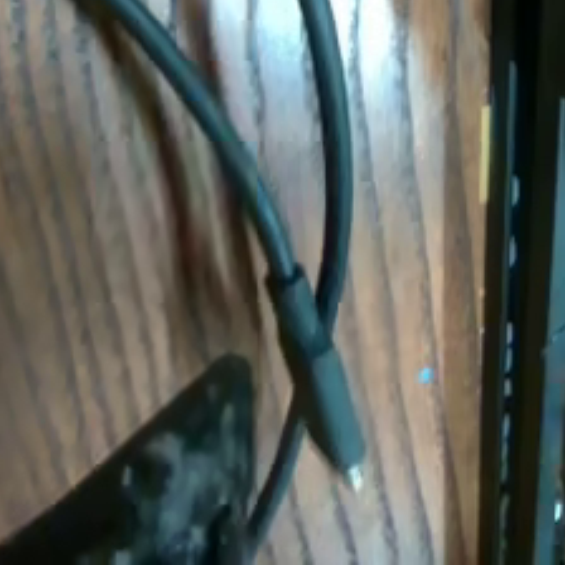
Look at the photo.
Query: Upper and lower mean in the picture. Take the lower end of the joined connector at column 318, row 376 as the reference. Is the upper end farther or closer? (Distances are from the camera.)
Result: closer
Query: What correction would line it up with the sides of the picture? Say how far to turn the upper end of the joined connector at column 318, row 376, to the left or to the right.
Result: turn it right by 20 deg
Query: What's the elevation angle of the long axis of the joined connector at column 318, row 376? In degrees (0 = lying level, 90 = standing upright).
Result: 4 deg
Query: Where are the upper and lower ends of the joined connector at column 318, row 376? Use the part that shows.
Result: column 281, row 273 and column 356, row 484
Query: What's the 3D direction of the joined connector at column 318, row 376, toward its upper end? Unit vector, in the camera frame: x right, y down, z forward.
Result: (-0.29, -0.78, -0.56)
